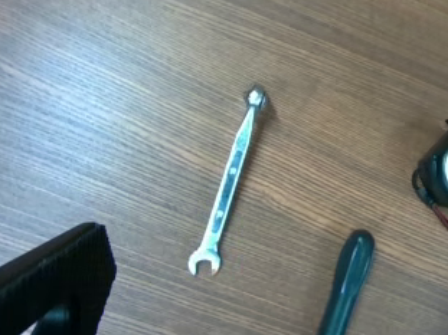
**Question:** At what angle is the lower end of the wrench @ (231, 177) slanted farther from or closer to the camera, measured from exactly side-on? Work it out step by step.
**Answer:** Ends: lower (199, 276); upper (260, 86)
Axis, upper to lower (right, down, forward): x=-0.29, y=0.95, z=-0.09
Result: Closer by 4°.

